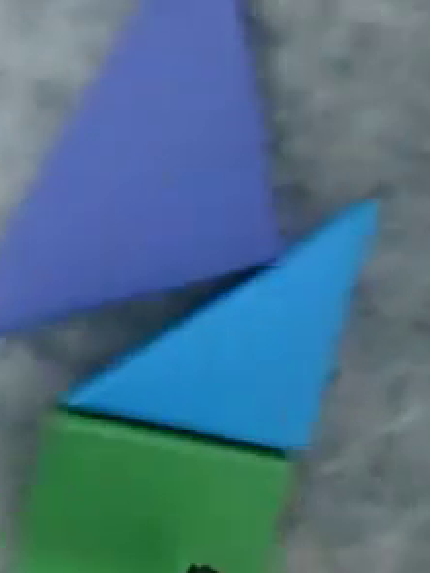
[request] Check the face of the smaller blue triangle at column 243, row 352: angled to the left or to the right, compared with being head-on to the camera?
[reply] to the right
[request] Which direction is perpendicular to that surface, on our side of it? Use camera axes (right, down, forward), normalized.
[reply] [0.19, 0.06, -0.98]
